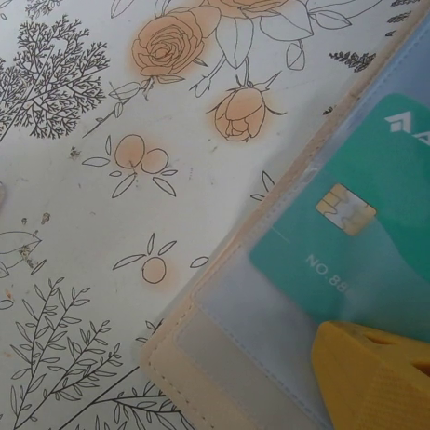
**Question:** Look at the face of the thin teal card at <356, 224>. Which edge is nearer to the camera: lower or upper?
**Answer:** the lower edge

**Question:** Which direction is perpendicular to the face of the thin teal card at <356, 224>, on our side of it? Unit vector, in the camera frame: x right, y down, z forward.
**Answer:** (-0.25, -0.26, -0.93)

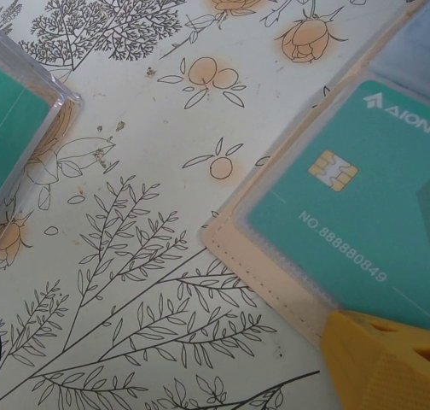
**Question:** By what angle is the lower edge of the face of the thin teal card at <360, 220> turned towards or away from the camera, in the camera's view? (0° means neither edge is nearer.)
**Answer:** 14 deg towards the camera

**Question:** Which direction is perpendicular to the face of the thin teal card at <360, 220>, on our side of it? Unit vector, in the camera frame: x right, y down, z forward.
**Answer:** (-0.16, -0.27, -0.95)

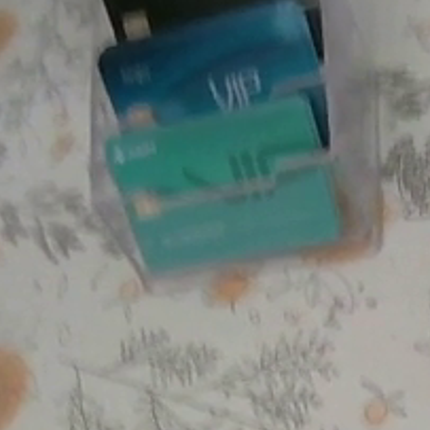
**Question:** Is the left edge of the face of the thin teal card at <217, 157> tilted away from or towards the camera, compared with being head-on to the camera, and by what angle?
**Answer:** 23 deg away from the camera

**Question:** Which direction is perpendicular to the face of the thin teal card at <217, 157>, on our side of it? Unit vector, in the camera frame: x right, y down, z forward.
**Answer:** (-0.38, 0.19, -0.90)

